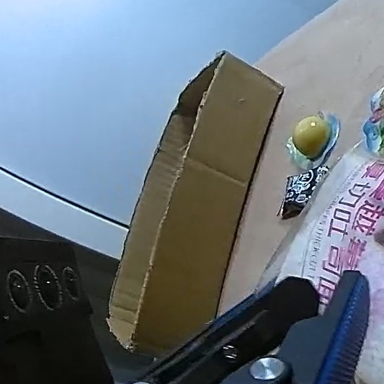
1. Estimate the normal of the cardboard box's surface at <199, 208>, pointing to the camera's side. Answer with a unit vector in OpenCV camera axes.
x=0.35, y=-0.09, z=-0.93
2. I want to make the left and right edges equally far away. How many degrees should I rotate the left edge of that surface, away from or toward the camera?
Turn it away from the camera by 21 degrees
